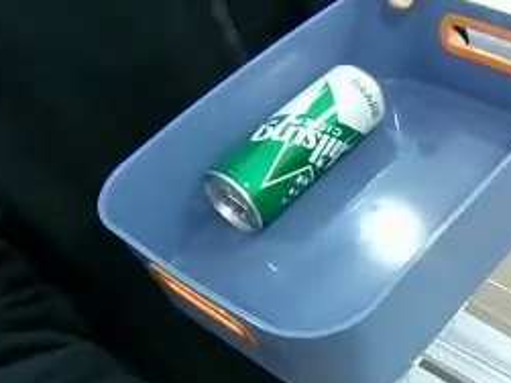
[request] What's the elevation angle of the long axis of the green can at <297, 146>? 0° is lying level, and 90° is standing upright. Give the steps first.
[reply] Ends: left <222, 216>; right <374, 79>
Axis, right to left (right, down, forward): x=-0.68, y=0.66, z=-0.31
Up: x=-0.27, y=-0.66, z=-0.71
Result: 2°
